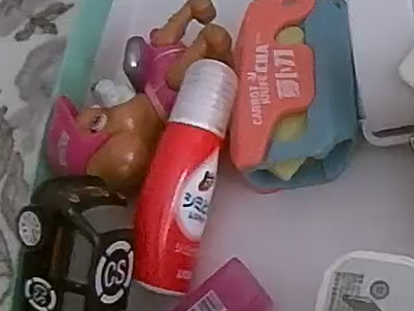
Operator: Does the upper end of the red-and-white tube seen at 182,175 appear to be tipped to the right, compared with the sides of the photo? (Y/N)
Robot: Y
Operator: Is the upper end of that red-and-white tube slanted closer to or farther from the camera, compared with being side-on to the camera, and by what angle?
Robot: 11° farther
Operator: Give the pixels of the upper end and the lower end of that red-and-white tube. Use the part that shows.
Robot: 216,61 and 155,290
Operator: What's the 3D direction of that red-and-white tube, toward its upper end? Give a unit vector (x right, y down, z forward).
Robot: [0.26, -0.94, 0.22]
